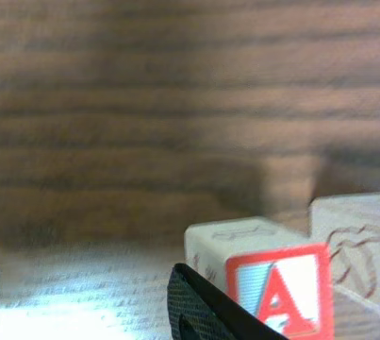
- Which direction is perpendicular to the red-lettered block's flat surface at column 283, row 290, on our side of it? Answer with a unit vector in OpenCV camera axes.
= [0.42, 0.03, -0.91]
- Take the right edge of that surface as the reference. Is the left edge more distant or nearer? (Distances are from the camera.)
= Nearer.
